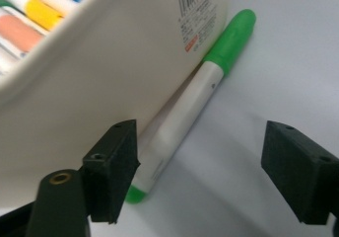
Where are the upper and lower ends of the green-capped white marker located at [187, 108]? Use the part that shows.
[251, 10] and [127, 201]
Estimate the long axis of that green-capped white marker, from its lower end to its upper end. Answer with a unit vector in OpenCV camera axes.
x=0.54, y=-0.82, z=0.17
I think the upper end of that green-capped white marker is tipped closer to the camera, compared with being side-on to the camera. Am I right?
No
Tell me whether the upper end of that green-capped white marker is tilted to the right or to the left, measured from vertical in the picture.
To the right
